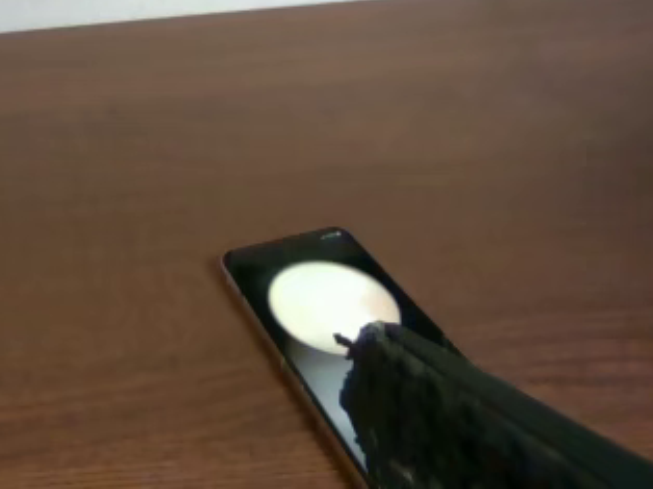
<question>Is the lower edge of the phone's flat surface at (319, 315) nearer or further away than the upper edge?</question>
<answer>nearer</answer>
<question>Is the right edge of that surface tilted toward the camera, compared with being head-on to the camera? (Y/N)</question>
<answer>N</answer>
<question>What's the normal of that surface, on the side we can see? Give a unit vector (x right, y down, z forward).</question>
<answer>x=0.10, y=-0.74, z=-0.66</answer>
